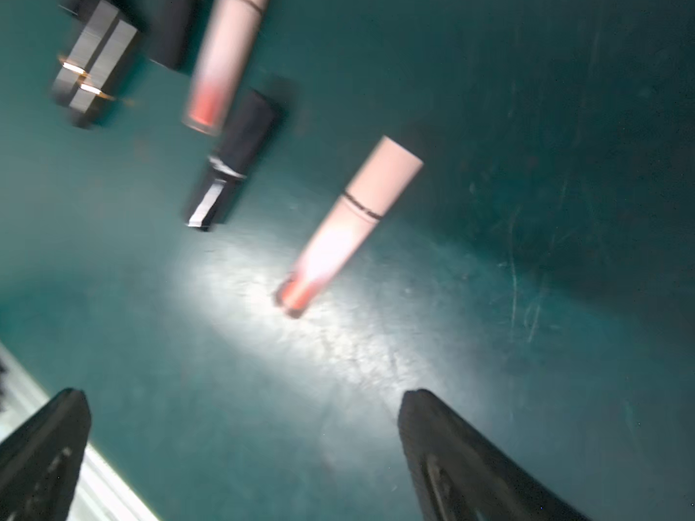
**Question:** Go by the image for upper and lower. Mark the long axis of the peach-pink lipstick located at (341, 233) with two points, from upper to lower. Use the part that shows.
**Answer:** (406, 148) and (282, 311)

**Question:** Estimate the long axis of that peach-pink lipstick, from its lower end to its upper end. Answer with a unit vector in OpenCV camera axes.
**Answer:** (0.58, -0.69, -0.42)

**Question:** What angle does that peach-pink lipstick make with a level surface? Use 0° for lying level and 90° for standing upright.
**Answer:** 9 degrees.

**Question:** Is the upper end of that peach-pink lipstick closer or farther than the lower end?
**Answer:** Closer.

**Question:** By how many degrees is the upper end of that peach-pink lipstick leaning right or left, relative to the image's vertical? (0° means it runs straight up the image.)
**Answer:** Right by 37 degrees.

